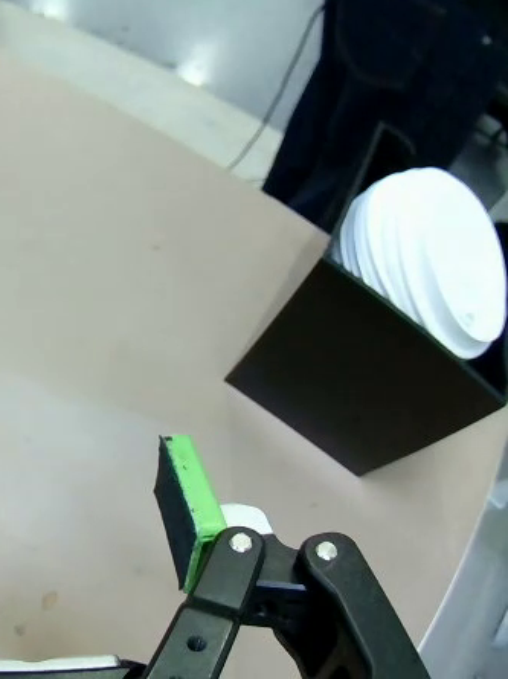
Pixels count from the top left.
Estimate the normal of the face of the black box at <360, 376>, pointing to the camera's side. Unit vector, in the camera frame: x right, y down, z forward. [-0.44, 0.73, -0.52]
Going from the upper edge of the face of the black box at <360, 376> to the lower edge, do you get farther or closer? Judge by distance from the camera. farther
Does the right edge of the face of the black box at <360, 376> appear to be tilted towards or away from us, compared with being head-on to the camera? towards
